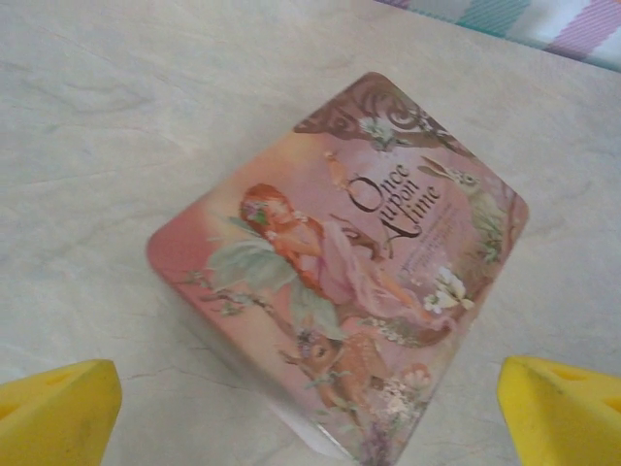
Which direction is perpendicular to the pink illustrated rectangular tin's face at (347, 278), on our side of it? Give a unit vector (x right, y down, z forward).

(0.31, -0.40, -0.86)

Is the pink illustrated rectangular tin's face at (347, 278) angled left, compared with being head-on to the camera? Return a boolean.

false

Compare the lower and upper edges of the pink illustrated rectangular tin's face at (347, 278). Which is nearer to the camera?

the lower edge

